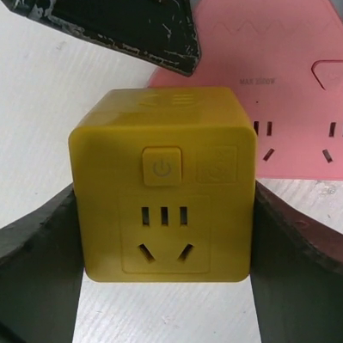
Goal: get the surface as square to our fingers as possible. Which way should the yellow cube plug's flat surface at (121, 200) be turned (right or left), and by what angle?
Turn it 2 deg right
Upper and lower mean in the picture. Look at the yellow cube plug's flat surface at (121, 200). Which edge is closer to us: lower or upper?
Upper
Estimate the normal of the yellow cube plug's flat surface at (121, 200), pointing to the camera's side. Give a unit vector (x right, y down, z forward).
(-0.03, 0.42, -0.91)
